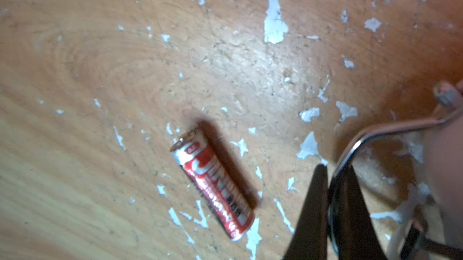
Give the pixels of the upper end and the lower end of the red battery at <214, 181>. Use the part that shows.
<182, 134> and <246, 231>
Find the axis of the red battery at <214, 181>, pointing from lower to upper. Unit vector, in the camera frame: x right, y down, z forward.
(-0.55, -0.80, -0.23)
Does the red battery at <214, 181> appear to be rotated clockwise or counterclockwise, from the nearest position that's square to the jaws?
counterclockwise
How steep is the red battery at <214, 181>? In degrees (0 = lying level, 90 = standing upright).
1°
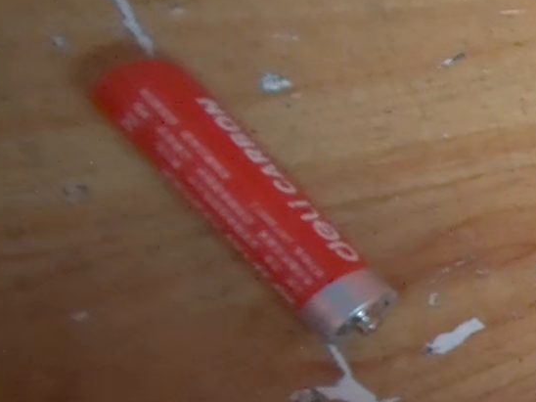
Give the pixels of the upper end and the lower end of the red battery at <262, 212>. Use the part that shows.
<122, 65> and <374, 328>
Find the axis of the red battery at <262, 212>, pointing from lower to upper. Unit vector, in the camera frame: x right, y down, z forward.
(-0.57, -0.74, 0.37)
